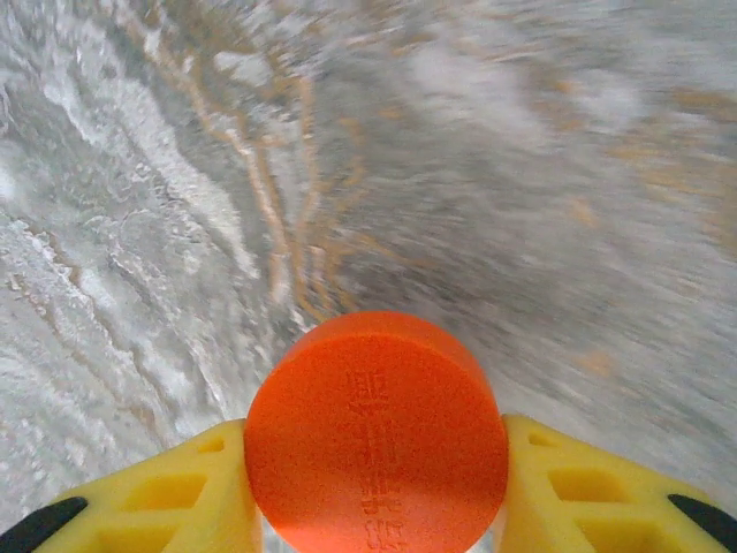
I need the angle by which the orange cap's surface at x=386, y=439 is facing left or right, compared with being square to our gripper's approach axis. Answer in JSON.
{"direction": "left", "degrees": 6}
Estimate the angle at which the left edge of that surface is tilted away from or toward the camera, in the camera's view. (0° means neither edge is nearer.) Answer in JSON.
{"direction": "away", "degrees": 4}
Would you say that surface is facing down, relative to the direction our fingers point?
no
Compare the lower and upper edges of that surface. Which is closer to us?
upper
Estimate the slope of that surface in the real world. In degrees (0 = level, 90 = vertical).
7°
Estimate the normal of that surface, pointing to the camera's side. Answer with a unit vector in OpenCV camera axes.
[-0.10, 0.11, -0.99]
